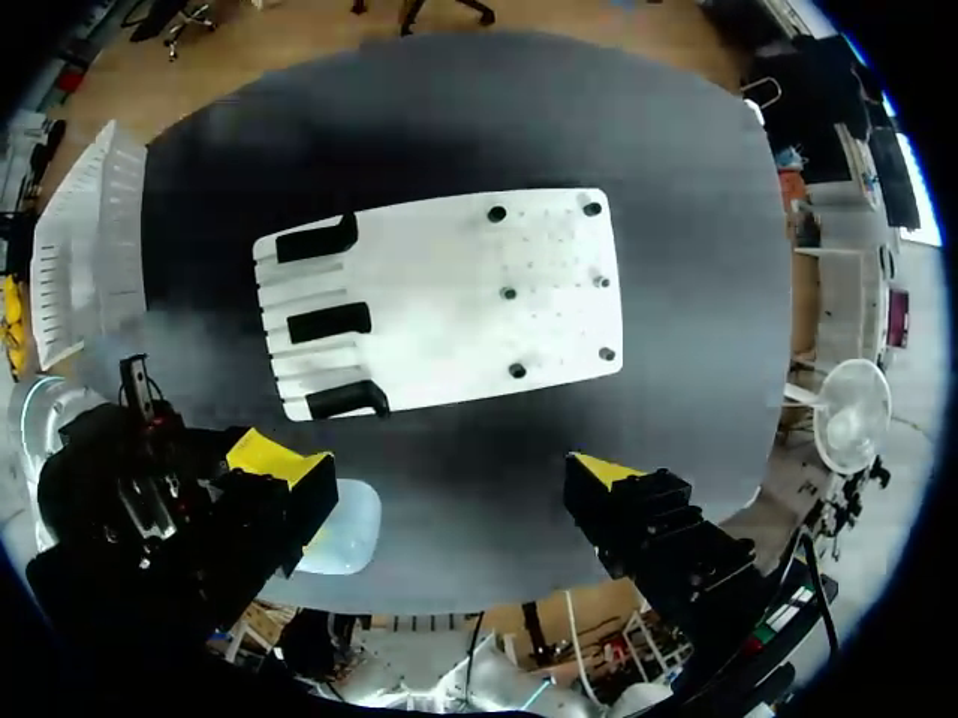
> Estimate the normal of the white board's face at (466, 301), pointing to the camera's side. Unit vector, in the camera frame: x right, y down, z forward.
x=0.13, y=0.23, z=-0.96
